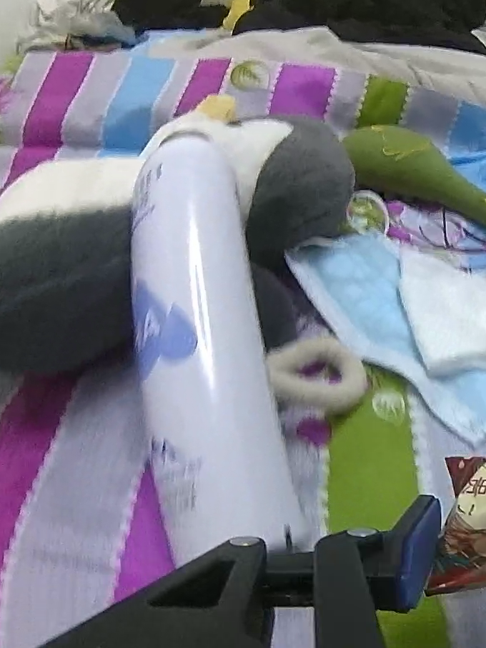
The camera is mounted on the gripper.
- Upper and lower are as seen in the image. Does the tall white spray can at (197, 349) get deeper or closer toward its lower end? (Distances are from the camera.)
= closer
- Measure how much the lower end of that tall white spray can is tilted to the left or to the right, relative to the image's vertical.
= right by 8 degrees
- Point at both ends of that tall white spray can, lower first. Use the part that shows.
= (243, 558) and (184, 135)
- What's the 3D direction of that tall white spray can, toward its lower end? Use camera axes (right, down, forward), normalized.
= (0.17, 0.86, -0.48)
